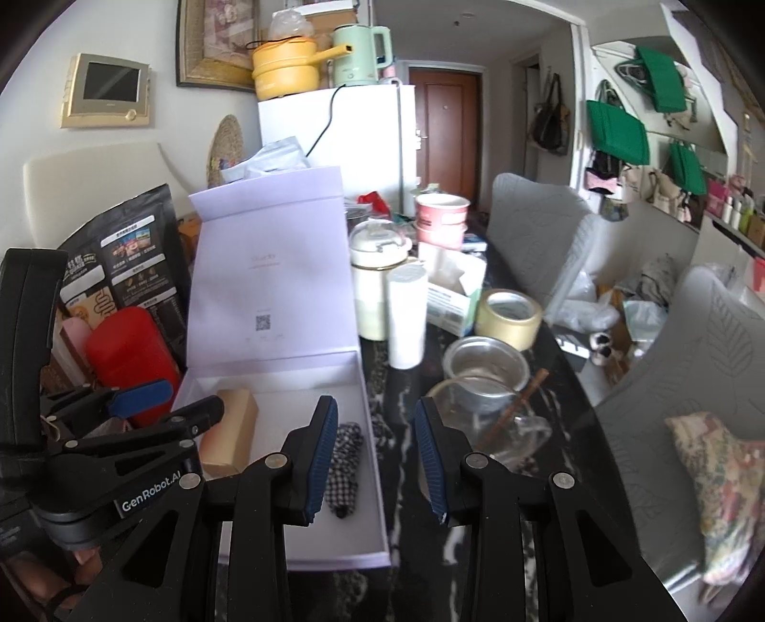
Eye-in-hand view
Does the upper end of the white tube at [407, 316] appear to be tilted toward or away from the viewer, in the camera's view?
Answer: toward
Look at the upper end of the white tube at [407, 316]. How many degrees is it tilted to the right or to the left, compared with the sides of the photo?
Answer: right by 2 deg
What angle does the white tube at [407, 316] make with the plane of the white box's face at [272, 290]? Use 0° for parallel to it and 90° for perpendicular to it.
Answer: 51 deg
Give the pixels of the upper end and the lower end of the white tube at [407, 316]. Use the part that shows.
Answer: [408, 263] and [405, 369]
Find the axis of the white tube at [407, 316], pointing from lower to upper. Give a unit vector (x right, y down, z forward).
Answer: (-0.02, -0.84, -0.54)
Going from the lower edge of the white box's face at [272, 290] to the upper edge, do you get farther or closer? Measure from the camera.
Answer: farther
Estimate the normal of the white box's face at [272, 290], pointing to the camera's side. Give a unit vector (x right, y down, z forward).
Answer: (0.05, -0.32, -0.94)
